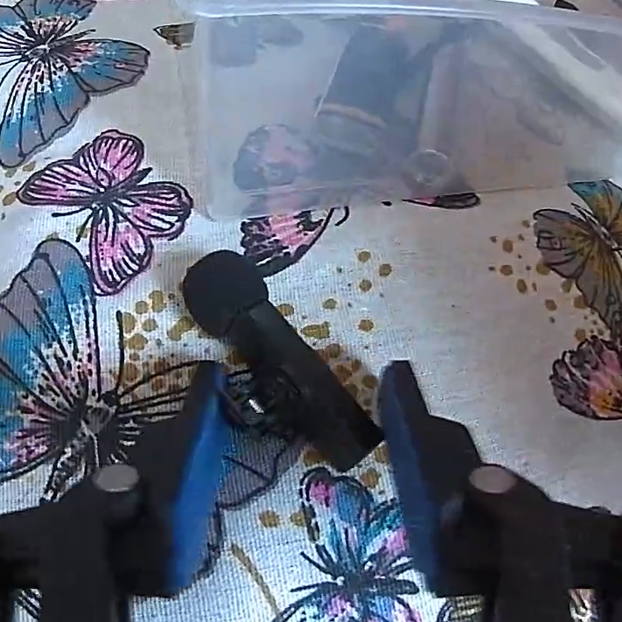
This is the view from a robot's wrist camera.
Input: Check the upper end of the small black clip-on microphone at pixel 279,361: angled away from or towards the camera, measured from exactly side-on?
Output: Away.
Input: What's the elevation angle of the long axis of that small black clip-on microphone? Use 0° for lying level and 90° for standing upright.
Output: 2 degrees.
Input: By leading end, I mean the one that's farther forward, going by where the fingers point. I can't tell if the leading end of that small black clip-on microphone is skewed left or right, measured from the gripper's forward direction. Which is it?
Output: Left.
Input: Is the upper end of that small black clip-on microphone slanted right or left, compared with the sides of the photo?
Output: Left.
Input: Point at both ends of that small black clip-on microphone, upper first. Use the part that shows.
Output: 201,258 and 360,461
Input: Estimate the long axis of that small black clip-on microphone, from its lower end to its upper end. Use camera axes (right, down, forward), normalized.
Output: (-0.62, -0.75, 0.23)
